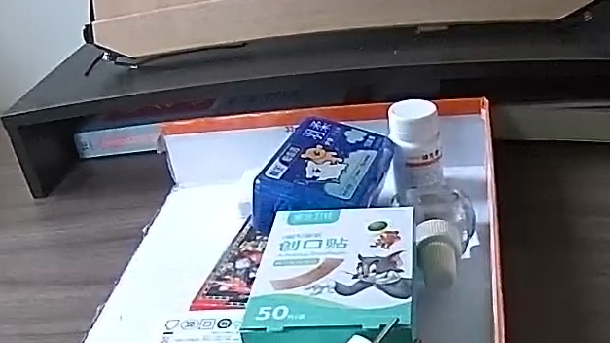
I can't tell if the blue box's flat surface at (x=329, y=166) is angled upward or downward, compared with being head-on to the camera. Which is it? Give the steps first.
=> Normal (right, down, forward): x=0.13, y=-0.85, z=-0.52
Result: Upward
